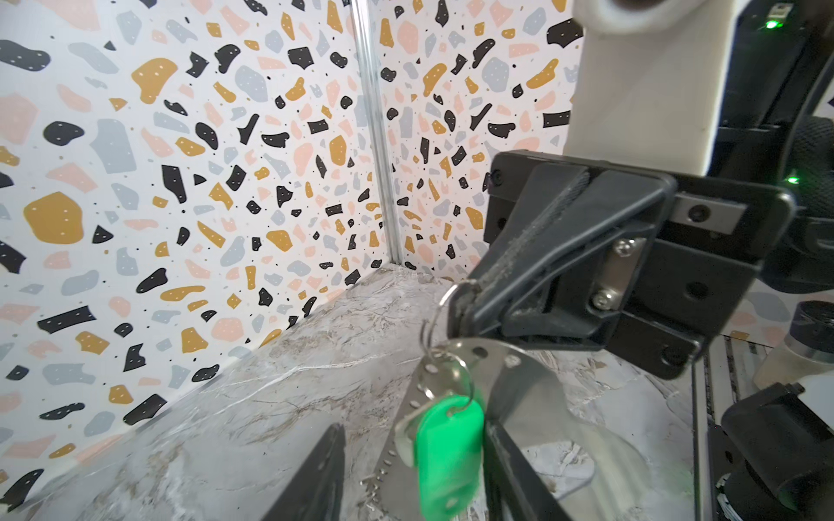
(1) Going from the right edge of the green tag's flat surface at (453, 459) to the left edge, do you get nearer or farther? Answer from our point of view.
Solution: Nearer.
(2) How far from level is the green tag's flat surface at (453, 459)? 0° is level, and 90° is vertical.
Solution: 77°.
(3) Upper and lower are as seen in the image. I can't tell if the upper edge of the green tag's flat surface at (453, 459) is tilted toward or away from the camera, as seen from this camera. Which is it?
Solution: Toward.
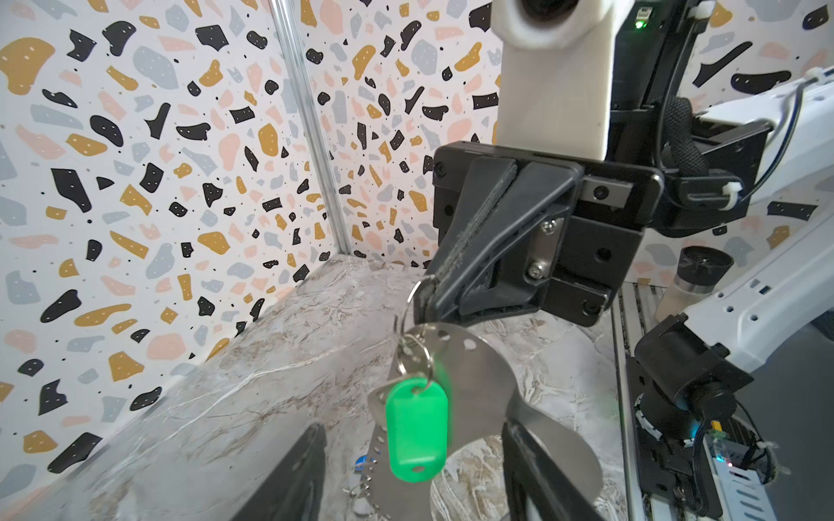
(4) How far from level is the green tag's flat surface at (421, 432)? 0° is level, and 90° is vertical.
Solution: 65°.
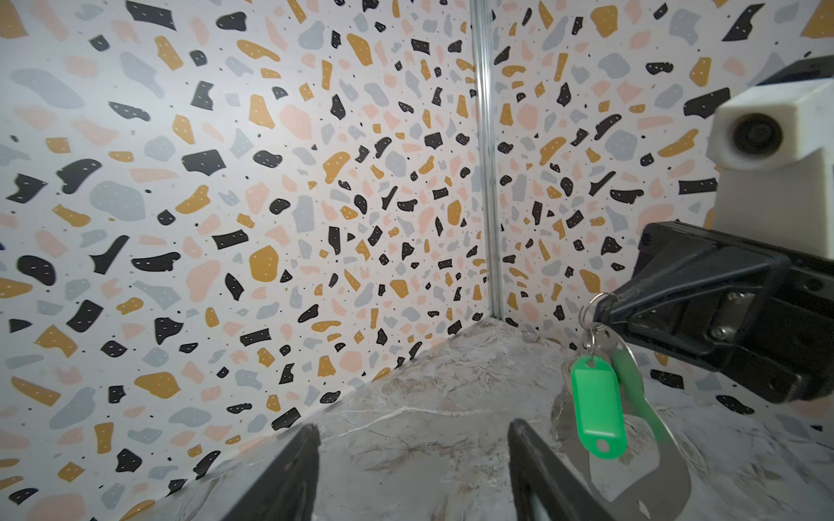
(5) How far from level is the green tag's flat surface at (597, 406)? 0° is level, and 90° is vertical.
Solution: 39°.
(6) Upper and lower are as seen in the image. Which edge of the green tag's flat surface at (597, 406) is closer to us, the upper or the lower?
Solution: Lower.
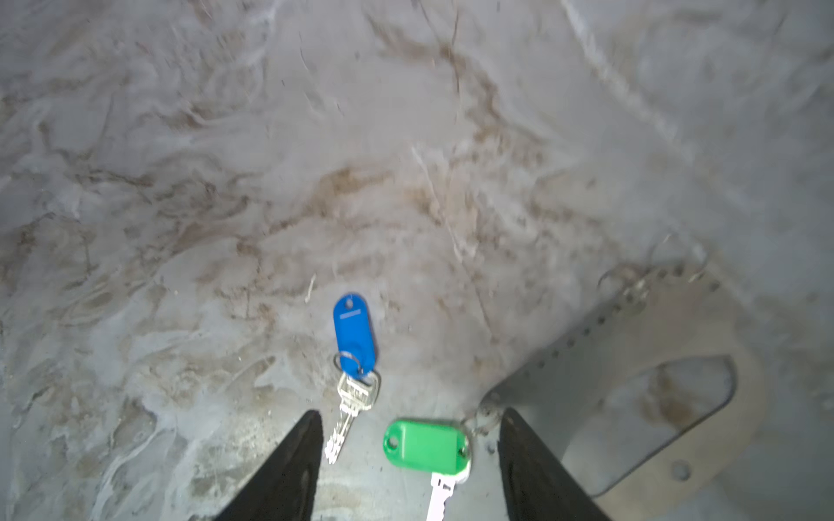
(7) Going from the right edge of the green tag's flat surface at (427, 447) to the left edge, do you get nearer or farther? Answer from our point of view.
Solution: Farther.
